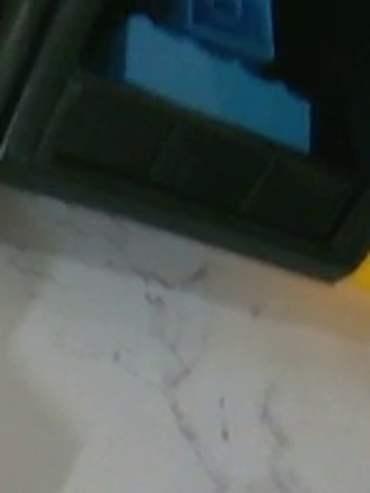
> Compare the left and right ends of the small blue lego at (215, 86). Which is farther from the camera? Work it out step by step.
Ends: right (319, 132); left (115, 42)
Axis, left to right (right, down, forward): (0.77, 0.32, 0.56)
Result: The right end.
